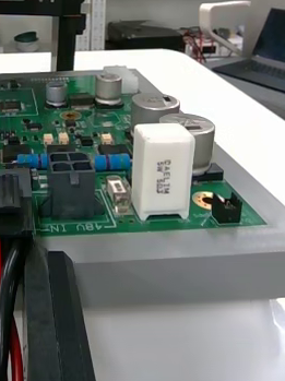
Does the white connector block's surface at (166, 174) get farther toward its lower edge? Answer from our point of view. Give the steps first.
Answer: Normal (right, down, forward): x=0.25, y=0.37, z=-0.90
Result: yes
